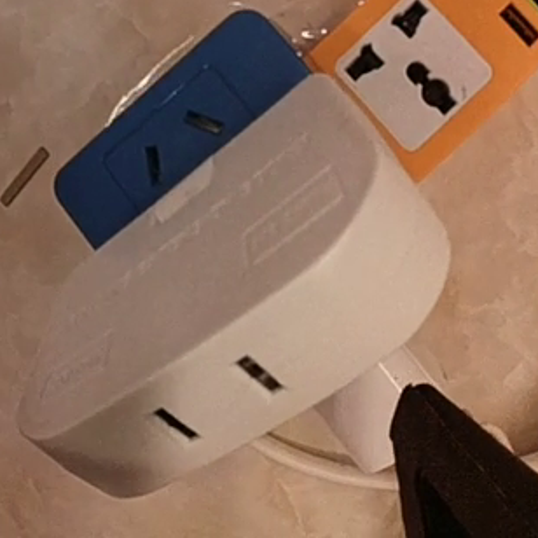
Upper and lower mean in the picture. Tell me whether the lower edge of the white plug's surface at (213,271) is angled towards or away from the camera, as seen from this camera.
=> towards
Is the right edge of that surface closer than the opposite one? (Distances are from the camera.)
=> yes
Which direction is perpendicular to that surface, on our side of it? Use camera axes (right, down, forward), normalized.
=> [-0.62, -0.62, -0.48]
